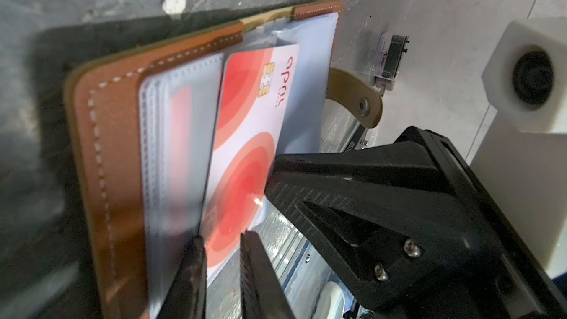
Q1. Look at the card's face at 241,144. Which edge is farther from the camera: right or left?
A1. right

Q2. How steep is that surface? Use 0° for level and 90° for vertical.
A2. 2°

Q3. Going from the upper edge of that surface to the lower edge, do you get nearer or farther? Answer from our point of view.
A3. farther

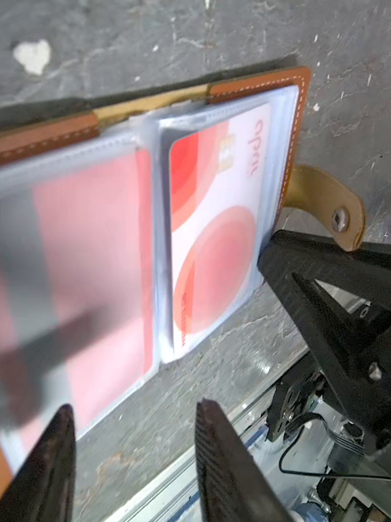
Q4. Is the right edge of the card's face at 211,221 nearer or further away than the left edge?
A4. further away

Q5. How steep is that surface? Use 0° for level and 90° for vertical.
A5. 2°

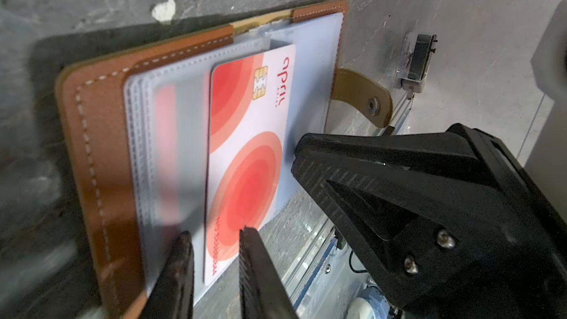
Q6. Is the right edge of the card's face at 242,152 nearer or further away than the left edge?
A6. further away

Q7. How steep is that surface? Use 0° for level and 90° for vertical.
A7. 1°

